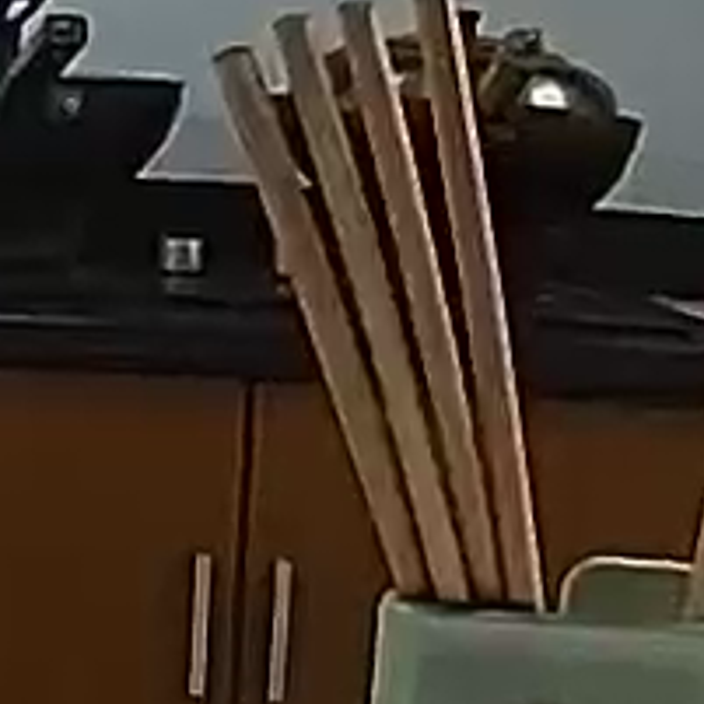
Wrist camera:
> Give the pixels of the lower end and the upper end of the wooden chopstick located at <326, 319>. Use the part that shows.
<414, 594> and <232, 46>
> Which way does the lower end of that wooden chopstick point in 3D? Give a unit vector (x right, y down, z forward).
[0.27, 0.85, 0.44]
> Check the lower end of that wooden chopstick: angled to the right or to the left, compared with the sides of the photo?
To the right.
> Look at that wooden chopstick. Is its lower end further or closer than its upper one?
Further.
